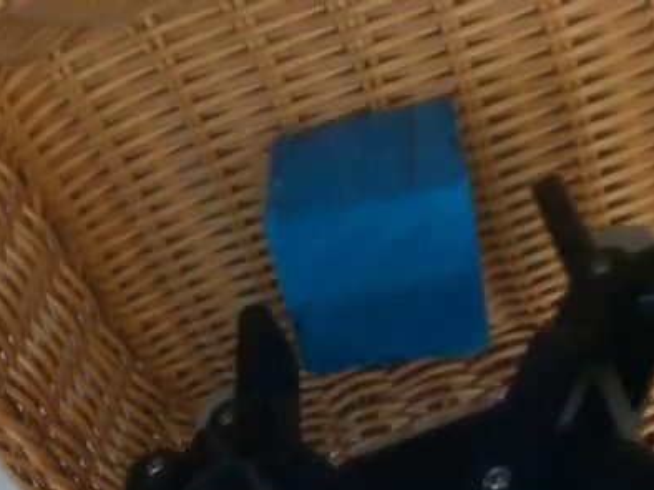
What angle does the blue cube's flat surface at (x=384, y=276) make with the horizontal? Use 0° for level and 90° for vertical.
5 degrees.

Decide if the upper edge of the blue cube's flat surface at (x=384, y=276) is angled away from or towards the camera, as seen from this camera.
Towards the camera.

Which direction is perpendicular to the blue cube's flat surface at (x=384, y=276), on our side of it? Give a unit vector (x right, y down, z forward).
[-0.07, 0.44, -0.89]

